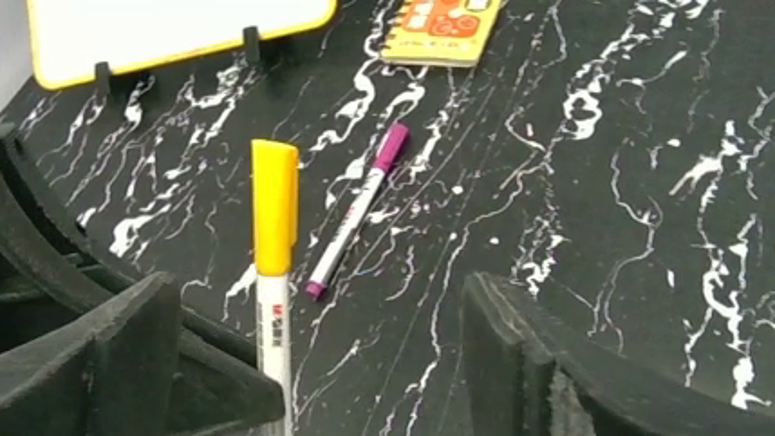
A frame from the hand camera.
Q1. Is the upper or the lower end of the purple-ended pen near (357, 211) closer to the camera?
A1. Lower

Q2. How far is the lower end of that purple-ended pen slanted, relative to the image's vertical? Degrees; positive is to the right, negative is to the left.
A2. -29

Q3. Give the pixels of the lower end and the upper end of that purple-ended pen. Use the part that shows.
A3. (310, 296) and (405, 125)

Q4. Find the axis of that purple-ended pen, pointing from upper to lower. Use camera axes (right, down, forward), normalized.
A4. x=-0.43, y=0.80, z=-0.42

